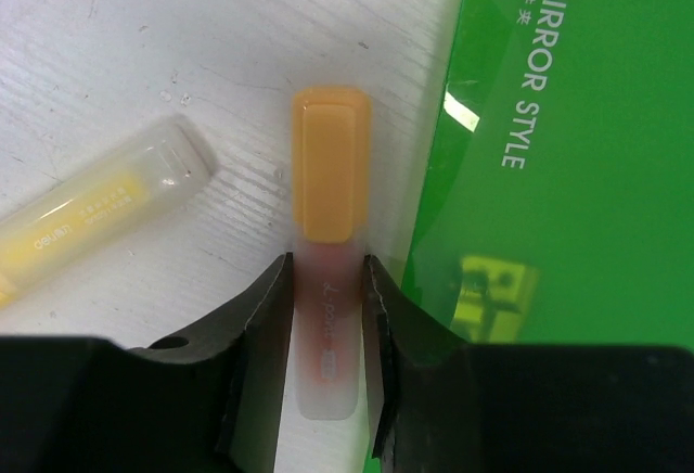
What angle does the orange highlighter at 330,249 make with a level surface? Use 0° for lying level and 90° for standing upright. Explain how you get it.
Ends: upper 332,87; lower 329,419
Axis, lower to upper (right, down, forward): x=0.02, y=-0.91, z=-0.40
Up: x=-0.04, y=0.37, z=-0.93
Result: 2 degrees

